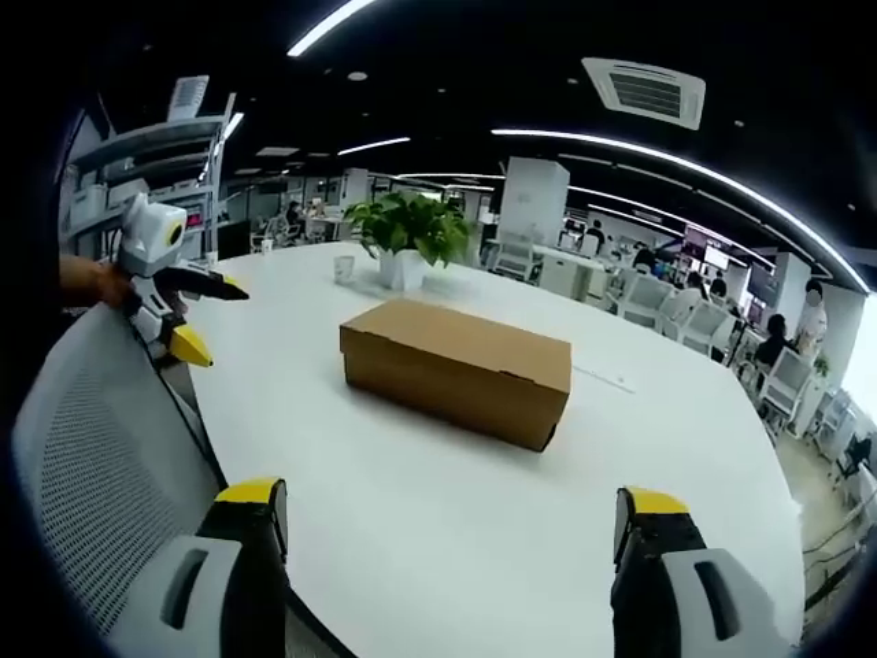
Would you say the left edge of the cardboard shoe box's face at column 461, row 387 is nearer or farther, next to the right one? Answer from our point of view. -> farther
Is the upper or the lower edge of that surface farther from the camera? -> lower
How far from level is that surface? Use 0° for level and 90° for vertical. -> 88 deg
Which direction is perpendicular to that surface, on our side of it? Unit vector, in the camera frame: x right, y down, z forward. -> [-0.41, 0.34, -0.85]
